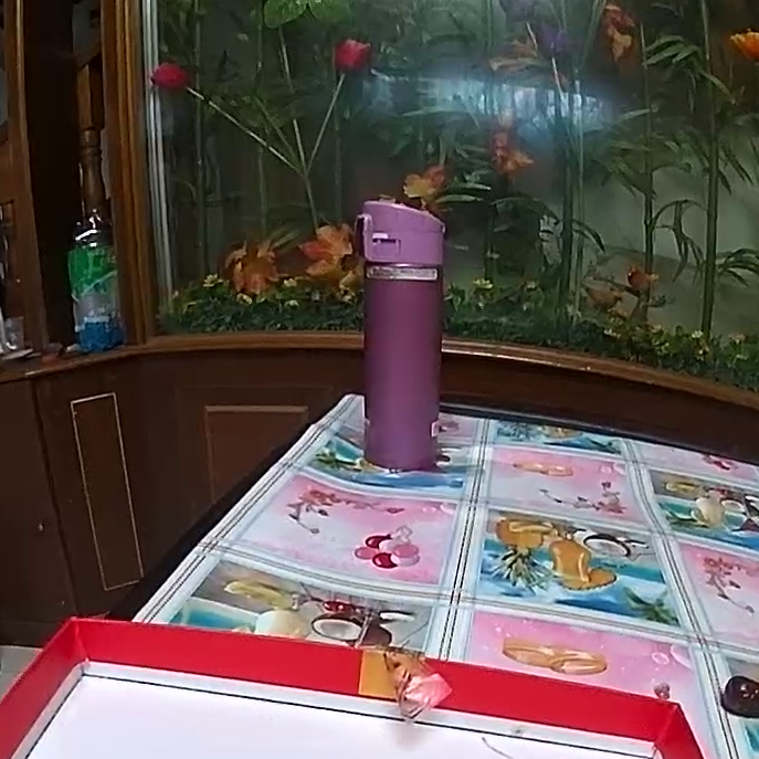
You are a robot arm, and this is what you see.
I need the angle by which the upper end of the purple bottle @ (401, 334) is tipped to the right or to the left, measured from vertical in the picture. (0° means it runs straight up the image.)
0°
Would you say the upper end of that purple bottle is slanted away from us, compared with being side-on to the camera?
no
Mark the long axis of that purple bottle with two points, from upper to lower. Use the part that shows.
(400, 201) and (400, 470)
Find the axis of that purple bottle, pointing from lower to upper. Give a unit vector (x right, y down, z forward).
[0.01, -0.98, -0.21]
